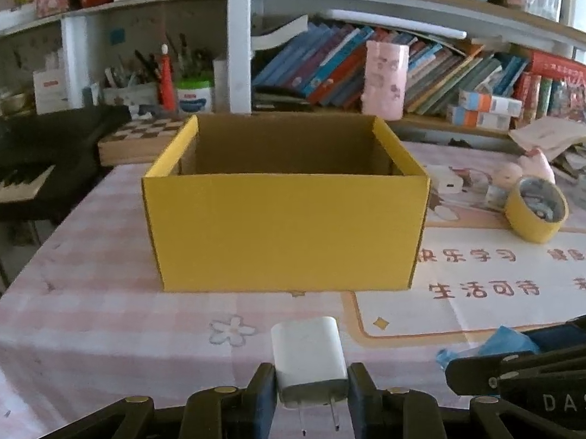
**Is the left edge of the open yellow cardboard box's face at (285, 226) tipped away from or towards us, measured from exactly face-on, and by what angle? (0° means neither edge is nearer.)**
1 deg towards

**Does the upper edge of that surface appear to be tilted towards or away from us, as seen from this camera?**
Towards

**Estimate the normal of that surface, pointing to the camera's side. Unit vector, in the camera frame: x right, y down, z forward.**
x=0.03, y=0.49, z=-0.87

